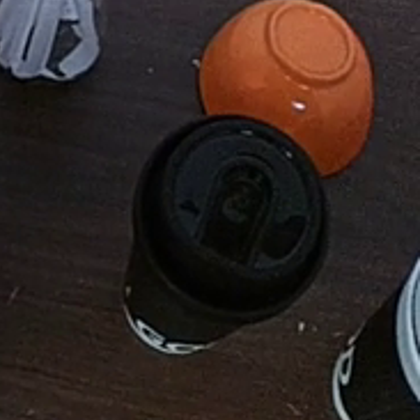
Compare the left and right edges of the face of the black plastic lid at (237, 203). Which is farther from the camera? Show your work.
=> Normal (right, down, forward): [0.25, -0.40, -0.88]
Result: the right edge
